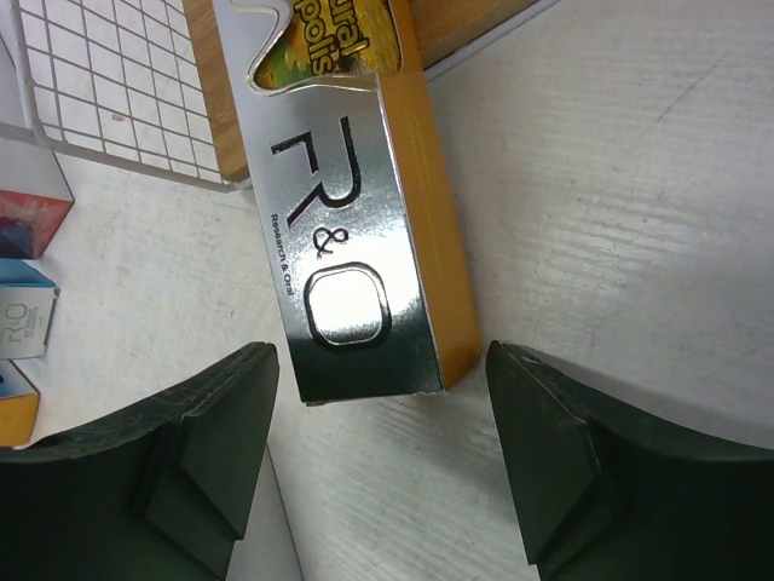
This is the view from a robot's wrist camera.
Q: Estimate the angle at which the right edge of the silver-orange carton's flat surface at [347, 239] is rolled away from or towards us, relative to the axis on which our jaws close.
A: Towards by 22°.
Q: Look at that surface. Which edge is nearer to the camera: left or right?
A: Right.
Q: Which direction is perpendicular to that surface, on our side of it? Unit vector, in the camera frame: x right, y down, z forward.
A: (-0.37, 0.15, -0.92)
